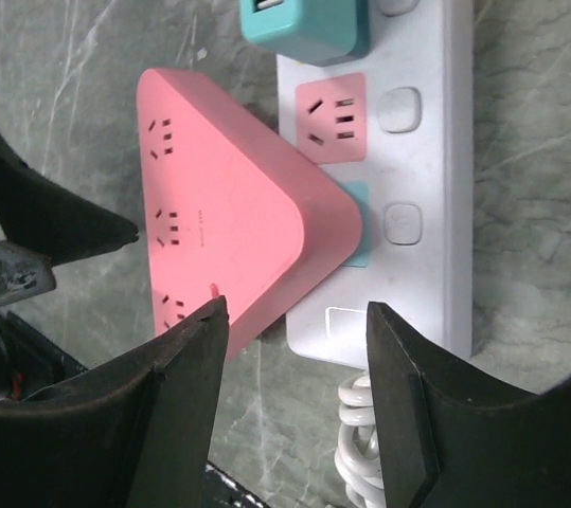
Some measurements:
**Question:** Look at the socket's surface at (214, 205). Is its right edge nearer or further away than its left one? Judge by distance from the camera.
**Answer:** Nearer

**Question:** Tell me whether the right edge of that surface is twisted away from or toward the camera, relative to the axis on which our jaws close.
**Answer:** Toward

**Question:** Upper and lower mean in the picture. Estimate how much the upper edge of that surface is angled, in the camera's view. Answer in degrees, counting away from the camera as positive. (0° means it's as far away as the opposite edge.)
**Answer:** -2

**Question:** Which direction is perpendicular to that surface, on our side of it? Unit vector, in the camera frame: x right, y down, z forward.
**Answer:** (-0.72, 0.09, -0.69)

